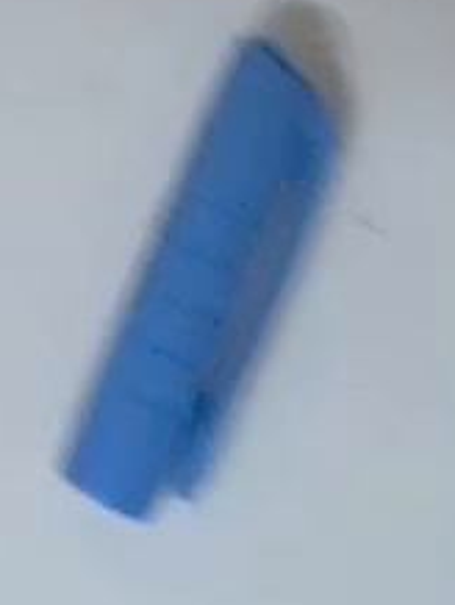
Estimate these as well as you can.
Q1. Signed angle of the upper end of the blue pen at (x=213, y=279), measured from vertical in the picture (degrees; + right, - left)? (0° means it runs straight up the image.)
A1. 23

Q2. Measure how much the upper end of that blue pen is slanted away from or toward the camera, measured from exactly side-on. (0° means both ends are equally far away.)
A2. toward the camera by 2°

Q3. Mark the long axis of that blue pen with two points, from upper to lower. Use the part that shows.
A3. (x=309, y=55) and (x=113, y=511)

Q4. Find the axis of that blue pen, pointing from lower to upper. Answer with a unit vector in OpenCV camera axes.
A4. x=0.44, y=-0.90, z=-0.04

